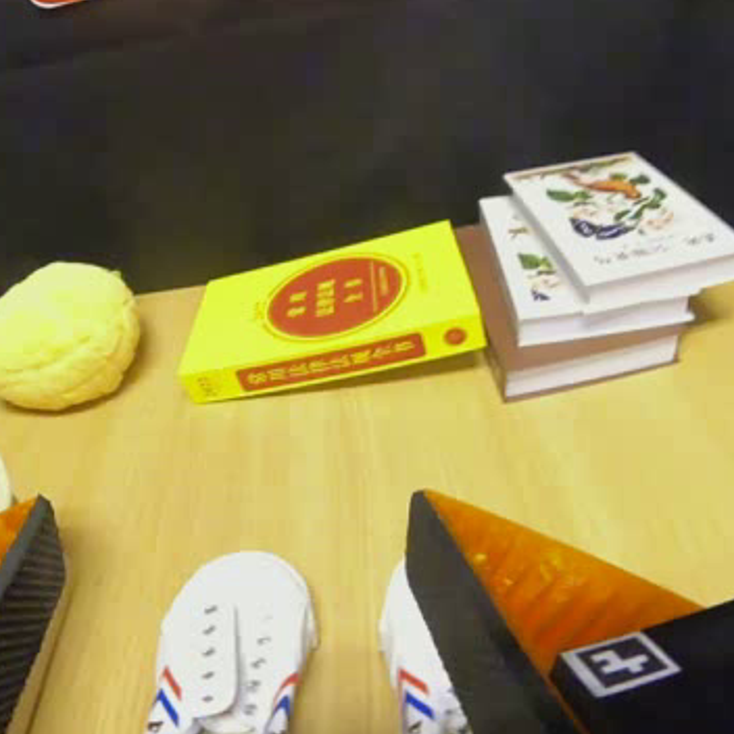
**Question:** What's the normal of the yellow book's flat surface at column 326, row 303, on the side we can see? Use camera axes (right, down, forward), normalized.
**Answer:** (-0.26, -0.72, -0.64)

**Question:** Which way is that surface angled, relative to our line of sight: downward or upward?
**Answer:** up

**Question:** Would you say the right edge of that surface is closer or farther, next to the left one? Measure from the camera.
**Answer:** closer

